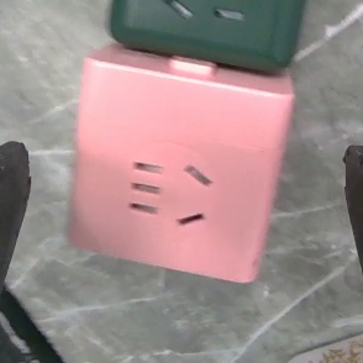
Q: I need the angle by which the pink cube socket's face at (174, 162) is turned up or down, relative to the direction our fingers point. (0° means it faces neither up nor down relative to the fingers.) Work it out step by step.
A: Normal (right, down, forward): [-0.14, 0.35, -0.93]
Fingers: [0.03, -0.86, 0.51]
Result: 39° up
